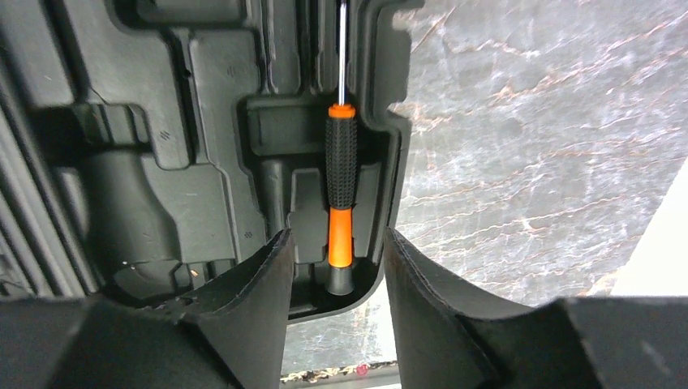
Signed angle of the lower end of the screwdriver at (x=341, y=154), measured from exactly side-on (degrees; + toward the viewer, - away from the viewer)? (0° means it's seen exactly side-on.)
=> -23
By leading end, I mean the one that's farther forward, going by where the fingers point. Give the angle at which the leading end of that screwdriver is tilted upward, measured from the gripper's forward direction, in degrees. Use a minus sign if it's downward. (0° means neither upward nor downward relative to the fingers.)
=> 65
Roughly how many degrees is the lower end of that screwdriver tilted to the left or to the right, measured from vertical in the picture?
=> left by 1°
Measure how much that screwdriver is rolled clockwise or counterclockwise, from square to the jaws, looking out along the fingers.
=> CW by 1°
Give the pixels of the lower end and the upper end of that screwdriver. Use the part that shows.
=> (x=339, y=295) and (x=343, y=0)
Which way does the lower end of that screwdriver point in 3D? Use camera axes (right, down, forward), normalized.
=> x=-0.01, y=0.90, z=0.43
